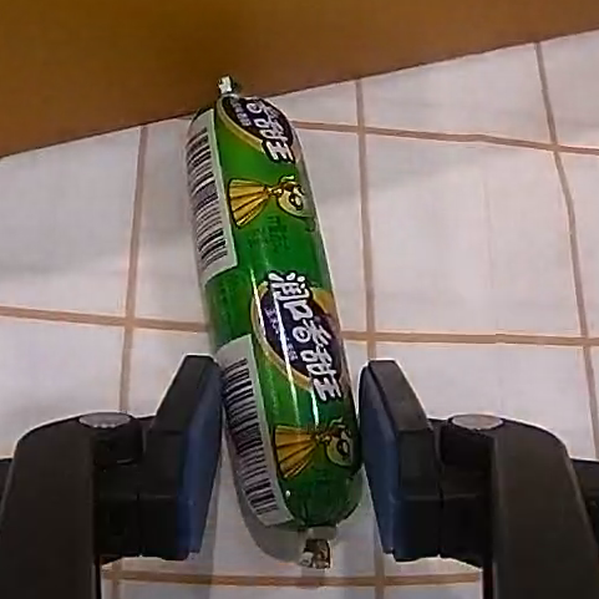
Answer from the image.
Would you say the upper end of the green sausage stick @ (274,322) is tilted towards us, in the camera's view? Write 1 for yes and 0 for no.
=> 0
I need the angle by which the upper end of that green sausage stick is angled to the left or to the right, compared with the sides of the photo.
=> 10° left
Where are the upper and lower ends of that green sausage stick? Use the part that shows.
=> (232,79) and (318,564)
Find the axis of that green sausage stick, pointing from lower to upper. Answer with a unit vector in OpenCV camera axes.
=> x=-0.17, y=-0.91, z=0.37
